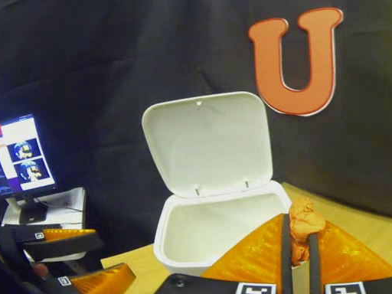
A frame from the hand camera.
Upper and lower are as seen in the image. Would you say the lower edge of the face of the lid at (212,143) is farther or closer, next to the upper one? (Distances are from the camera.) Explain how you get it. Normal (right, down, forward): (-0.04, 0.44, -0.90)
Result: farther
